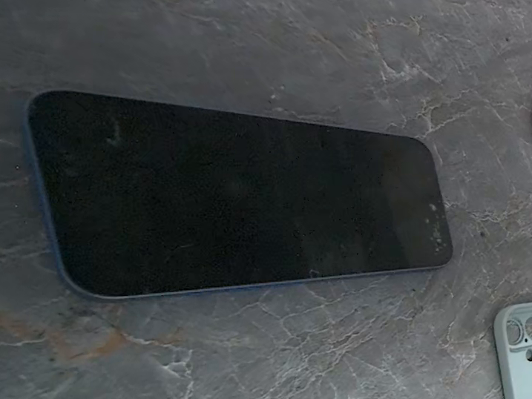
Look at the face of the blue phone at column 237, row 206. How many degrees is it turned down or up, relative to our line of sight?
17 degrees up
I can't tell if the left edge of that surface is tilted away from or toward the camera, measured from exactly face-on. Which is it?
Toward the camera
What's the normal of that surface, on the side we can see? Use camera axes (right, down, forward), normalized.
(0.31, -0.29, -0.91)
